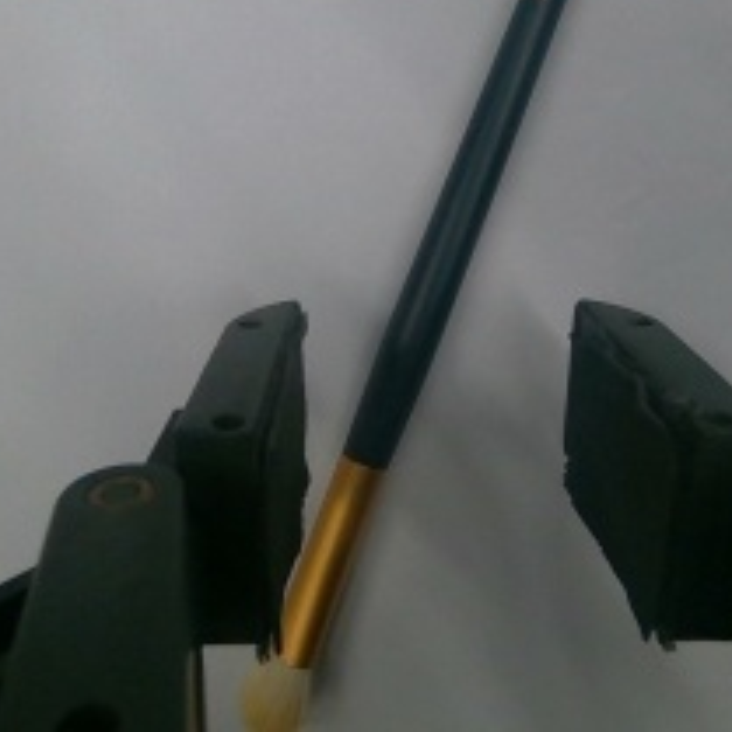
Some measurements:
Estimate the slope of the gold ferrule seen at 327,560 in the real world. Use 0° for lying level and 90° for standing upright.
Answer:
1 degree.
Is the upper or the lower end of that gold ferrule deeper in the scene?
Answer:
The lower end.
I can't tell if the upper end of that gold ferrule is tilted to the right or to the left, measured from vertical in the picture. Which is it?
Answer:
To the right.
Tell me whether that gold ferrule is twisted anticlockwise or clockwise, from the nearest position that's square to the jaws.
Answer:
Clockwise.
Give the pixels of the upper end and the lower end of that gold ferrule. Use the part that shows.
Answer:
359,462 and 292,667
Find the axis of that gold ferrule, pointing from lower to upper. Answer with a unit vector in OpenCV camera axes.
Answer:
(0.31, -0.94, -0.16)
